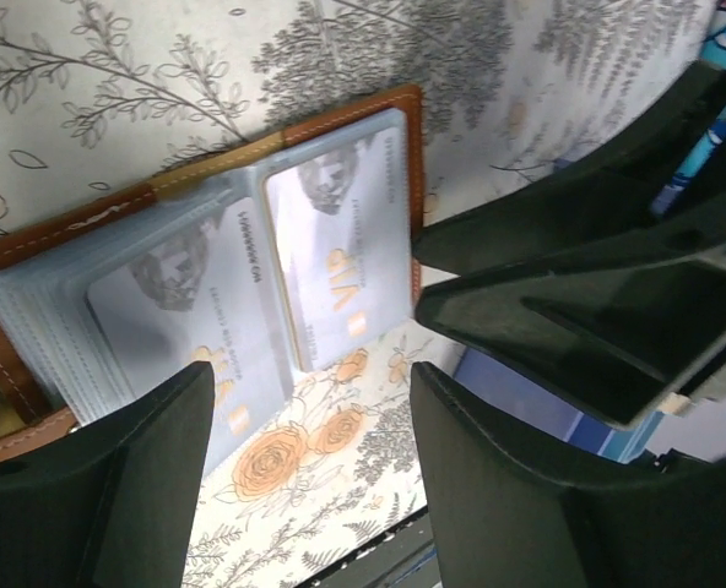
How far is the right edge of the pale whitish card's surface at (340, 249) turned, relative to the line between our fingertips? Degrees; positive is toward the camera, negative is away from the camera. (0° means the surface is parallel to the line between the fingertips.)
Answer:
-38
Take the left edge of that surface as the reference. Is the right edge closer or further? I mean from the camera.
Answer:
Further.
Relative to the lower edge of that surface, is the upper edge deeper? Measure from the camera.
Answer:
No.
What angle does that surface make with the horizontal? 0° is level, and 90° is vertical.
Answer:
0°.
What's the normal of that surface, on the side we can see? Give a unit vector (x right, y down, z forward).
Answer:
x=0.66, y=0.43, z=-0.62
